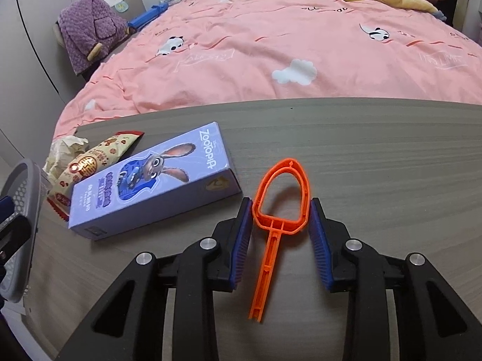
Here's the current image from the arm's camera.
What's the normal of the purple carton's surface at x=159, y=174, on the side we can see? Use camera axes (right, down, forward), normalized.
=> (-0.23, -0.47, -0.85)
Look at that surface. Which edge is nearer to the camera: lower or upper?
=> The lower edge.
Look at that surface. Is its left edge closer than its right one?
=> No.
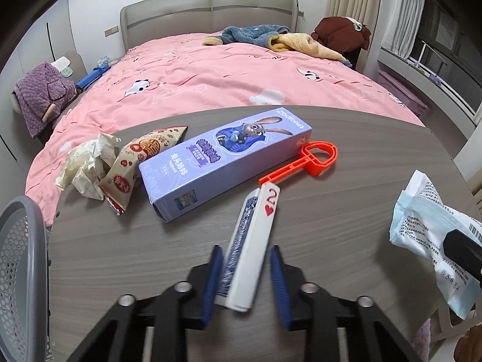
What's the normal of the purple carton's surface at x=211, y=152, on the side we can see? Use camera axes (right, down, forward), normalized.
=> (0.02, -0.61, -0.79)
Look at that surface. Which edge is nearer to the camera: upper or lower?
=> The lower edge.
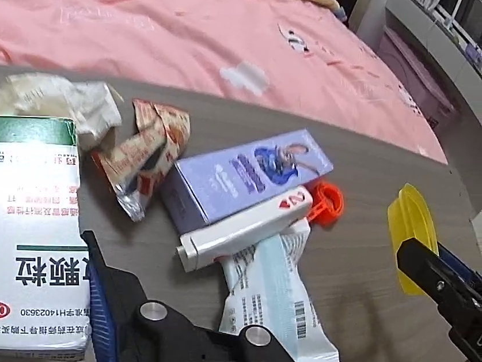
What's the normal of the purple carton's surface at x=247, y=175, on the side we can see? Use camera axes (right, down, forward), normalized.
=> (0.49, -0.57, -0.66)
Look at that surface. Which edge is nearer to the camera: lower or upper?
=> The lower edge.
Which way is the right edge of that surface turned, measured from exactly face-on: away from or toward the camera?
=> Away from the camera.
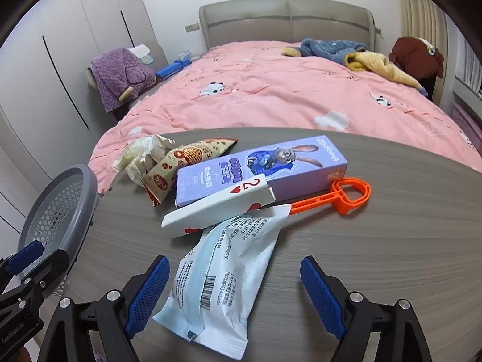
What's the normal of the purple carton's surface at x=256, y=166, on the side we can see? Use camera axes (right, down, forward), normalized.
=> (-0.16, -0.66, -0.73)
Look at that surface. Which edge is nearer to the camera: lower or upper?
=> The lower edge.
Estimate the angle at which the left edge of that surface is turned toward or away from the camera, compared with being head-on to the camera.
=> Away from the camera by 8°.
